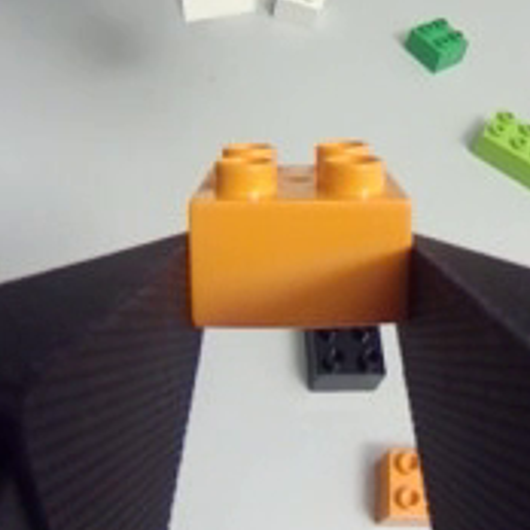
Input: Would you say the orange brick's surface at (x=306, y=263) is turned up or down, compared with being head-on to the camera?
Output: down
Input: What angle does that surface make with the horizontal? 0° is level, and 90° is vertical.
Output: 56 deg
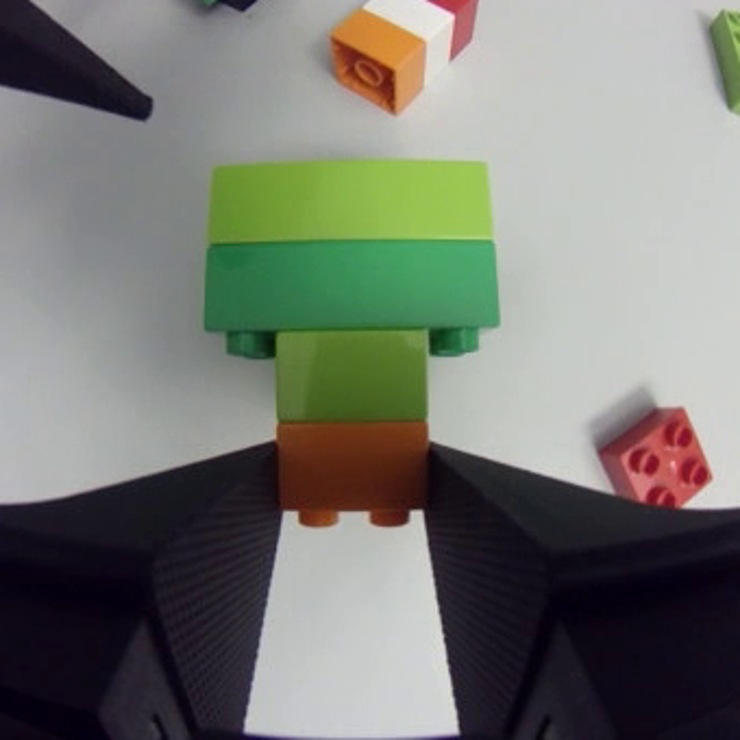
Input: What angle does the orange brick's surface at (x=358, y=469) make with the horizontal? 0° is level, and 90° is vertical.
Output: 8 deg
